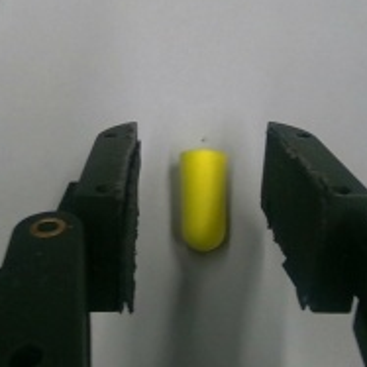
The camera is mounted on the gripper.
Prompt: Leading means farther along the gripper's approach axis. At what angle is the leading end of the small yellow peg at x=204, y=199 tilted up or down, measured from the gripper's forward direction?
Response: up by 62 degrees

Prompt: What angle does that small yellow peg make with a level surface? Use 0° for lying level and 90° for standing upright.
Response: 11 degrees

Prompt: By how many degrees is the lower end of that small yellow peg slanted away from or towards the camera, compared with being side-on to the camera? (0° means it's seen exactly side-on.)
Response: towards by 2 degrees

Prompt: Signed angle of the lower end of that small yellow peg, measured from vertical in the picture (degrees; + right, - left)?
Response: -1

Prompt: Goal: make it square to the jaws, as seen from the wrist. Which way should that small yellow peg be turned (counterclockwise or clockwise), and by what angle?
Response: turn it counterclockwise by 2 degrees

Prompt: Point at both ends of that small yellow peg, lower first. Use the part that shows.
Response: x=203, y=251 and x=205, y=148

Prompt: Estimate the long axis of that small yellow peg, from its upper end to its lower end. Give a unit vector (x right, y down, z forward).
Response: [-0.03, 1.00, -0.07]

